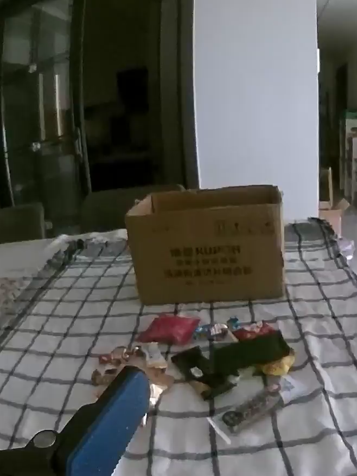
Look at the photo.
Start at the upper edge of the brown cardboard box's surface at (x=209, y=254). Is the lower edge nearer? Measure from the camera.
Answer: No
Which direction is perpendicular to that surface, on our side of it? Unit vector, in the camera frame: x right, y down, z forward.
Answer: (-0.20, 0.36, -0.91)
